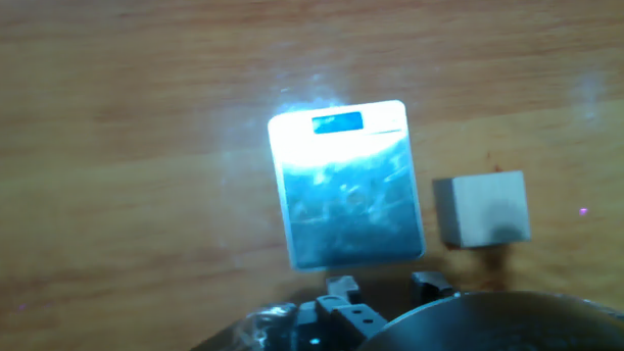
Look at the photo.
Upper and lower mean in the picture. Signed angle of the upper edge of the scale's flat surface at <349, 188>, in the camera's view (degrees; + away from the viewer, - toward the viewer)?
0

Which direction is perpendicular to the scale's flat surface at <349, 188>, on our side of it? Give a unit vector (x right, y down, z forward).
(-0.01, -0.03, -1.00)

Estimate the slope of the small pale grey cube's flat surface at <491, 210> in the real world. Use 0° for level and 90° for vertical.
1 deg

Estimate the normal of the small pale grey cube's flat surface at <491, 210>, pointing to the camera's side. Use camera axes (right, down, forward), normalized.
(-0.01, 0.00, -1.00)

